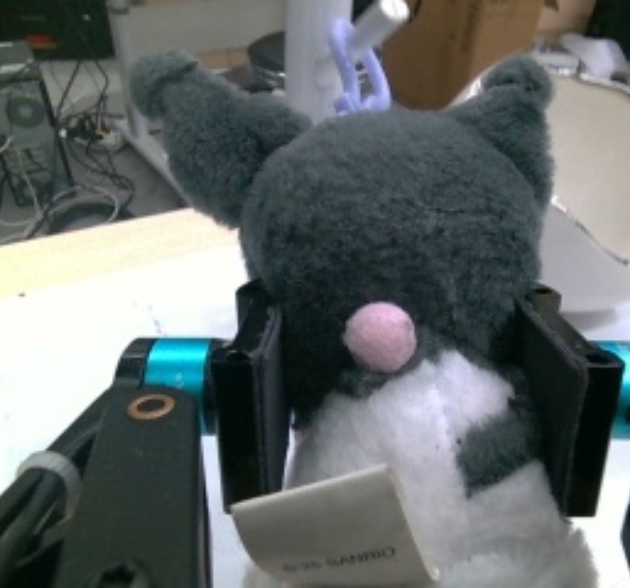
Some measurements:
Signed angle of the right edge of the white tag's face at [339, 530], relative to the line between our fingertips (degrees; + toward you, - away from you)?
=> 2
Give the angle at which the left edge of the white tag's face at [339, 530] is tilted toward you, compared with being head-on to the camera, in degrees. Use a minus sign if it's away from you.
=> -3
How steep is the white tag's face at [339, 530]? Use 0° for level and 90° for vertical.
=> 62 degrees
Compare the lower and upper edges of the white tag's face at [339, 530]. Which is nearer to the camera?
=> the upper edge
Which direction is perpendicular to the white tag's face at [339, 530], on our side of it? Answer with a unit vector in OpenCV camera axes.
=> (-0.09, 0.22, -0.97)
